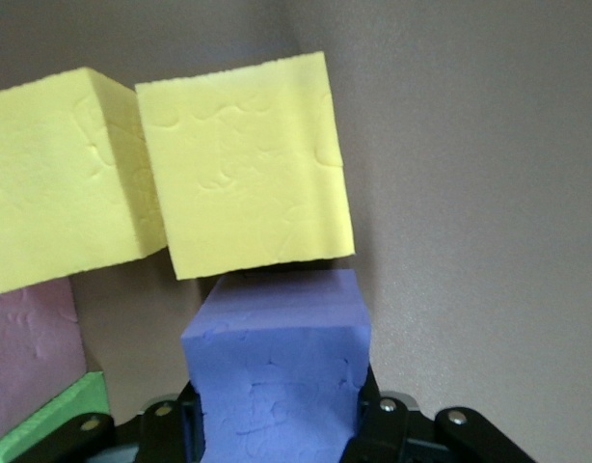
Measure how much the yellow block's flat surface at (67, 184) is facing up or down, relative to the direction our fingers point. 0 degrees
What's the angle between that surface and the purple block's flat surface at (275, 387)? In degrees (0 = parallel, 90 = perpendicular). 4 degrees
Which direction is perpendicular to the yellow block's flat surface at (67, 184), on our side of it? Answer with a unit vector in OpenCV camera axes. [-0.01, 0.12, -0.99]
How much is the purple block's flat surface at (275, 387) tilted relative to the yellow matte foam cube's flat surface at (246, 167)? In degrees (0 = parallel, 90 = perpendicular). 5 degrees
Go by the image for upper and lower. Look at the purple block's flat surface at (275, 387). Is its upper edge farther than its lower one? no
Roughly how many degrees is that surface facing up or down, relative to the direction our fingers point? 4 degrees down
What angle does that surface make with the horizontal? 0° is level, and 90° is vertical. 5 degrees
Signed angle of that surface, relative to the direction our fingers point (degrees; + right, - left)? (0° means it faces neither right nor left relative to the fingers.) 1
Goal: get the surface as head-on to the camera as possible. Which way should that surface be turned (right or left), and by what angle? turn it 3 degrees right
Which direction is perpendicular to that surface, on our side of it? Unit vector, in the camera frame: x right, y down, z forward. [-0.01, 0.18, -0.98]
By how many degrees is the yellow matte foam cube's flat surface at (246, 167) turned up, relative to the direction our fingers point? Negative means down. 0
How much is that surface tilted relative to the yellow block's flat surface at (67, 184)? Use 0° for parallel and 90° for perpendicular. 2 degrees
